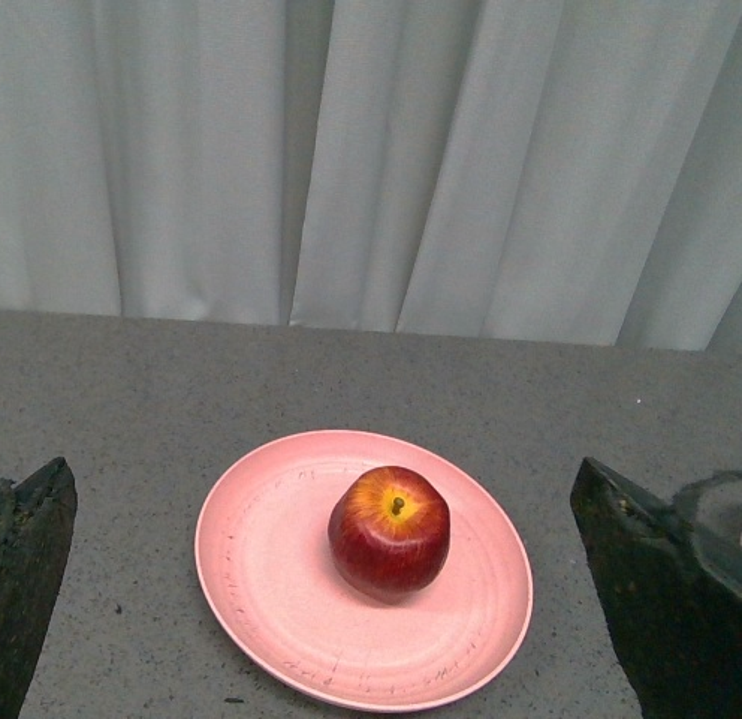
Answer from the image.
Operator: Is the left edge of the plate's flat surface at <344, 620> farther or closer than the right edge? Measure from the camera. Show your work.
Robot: Normal (right, down, forward): x=0.14, y=-0.82, z=-0.56
Result: closer
